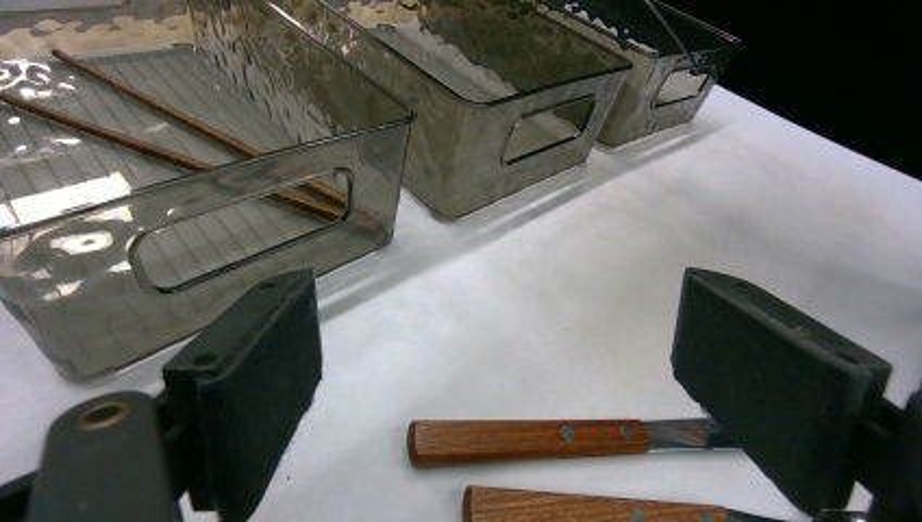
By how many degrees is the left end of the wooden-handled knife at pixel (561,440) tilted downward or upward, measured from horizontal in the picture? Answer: Down by 2 deg.
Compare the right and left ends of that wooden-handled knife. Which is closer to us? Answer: Left.
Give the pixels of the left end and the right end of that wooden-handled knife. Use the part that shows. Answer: (407,444) and (733,434)
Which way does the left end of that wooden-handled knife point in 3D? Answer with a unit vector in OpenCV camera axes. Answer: x=-0.97, y=-0.06, z=-0.24
